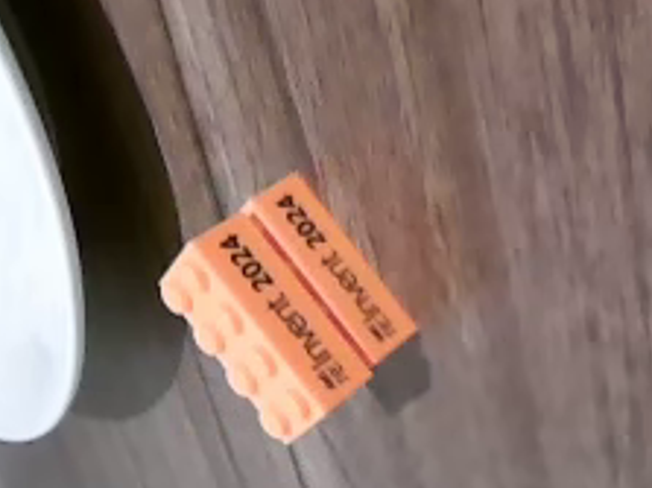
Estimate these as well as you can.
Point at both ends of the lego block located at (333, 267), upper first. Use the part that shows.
(270, 187) and (396, 347)
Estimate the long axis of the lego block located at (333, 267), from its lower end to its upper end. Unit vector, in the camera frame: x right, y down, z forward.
[-0.61, -0.79, 0.12]
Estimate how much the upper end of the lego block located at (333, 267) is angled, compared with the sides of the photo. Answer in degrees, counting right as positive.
-38
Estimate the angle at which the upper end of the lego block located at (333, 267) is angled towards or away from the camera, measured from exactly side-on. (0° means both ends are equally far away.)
5° away
